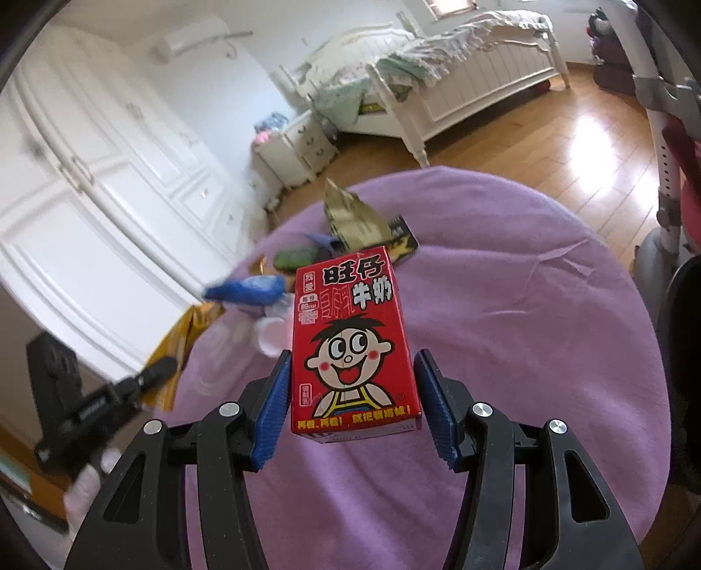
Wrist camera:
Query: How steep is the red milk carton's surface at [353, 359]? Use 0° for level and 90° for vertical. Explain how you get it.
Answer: Normal (right, down, forward): [-0.26, -0.64, -0.73]
Up: [-0.57, -0.57, -0.59]
Result: 20°
